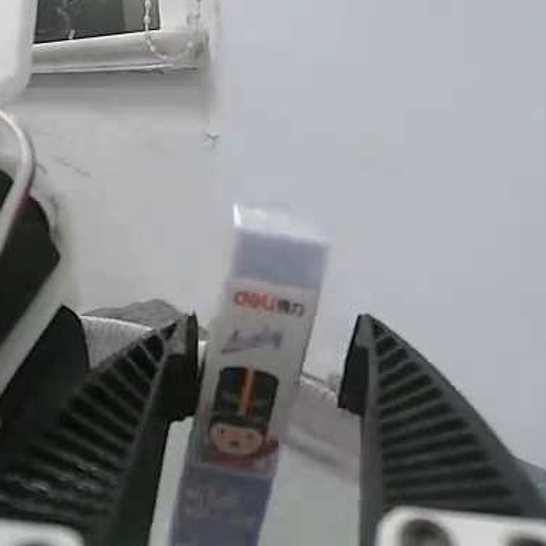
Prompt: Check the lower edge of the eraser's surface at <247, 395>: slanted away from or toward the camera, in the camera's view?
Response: away

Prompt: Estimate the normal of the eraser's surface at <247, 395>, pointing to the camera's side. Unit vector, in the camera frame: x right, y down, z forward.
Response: (0.08, 0.28, -0.96)

